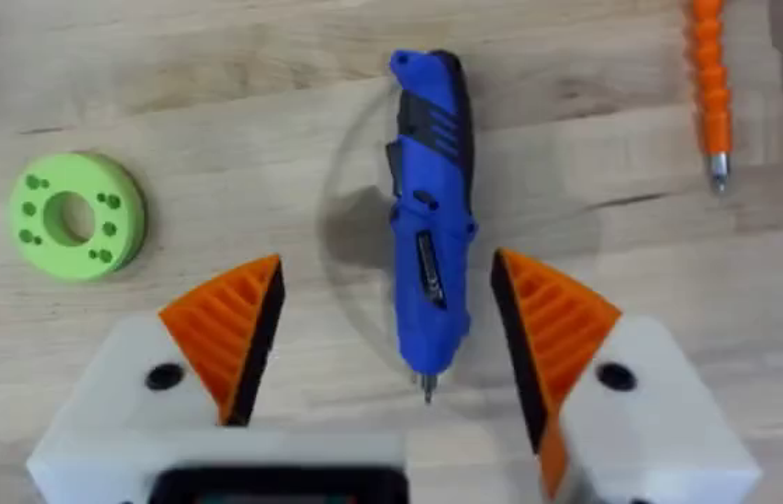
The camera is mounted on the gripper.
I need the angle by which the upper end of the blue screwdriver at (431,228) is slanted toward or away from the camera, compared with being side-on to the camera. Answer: toward by 5 degrees
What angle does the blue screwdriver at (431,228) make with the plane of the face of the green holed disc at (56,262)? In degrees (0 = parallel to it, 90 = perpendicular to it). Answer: 2 degrees
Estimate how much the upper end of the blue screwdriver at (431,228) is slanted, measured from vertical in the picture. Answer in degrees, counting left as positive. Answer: -1
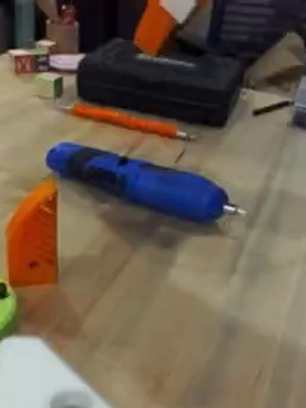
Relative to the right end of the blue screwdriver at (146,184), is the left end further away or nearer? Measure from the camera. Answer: further away
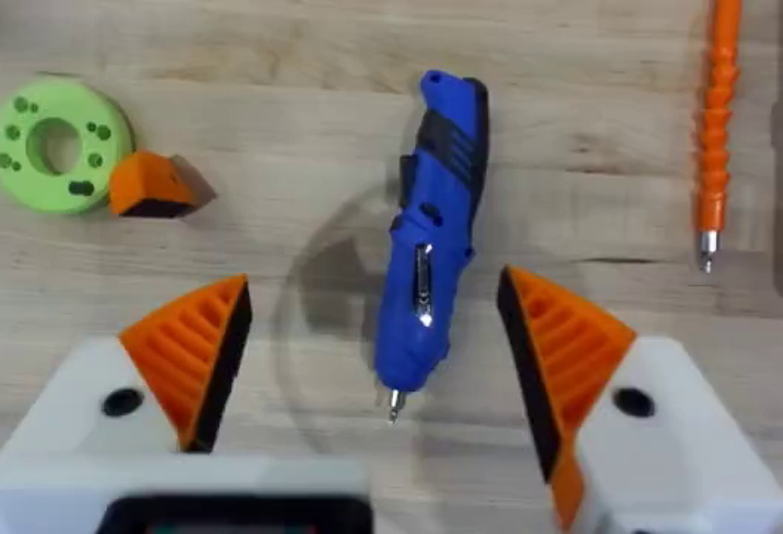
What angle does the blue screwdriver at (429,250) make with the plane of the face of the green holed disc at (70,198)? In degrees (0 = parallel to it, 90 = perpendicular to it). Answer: 2 degrees
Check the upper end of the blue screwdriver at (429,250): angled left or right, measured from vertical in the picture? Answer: right
